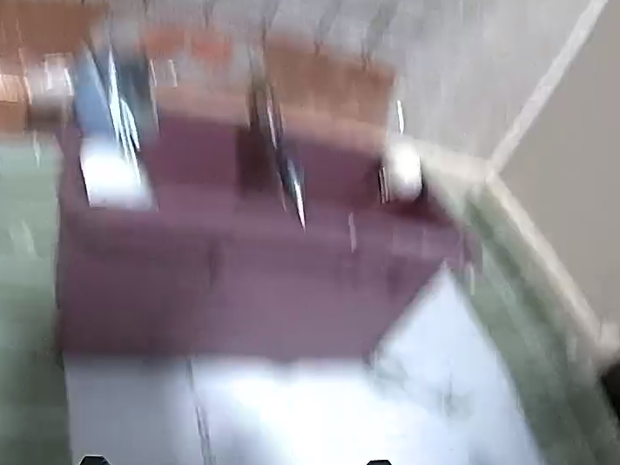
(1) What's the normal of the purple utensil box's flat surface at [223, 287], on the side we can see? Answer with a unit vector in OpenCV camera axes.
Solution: (0.27, 0.71, -0.65)
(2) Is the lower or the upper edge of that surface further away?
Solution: Lower.
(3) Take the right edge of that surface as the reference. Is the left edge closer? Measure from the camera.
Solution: Yep.
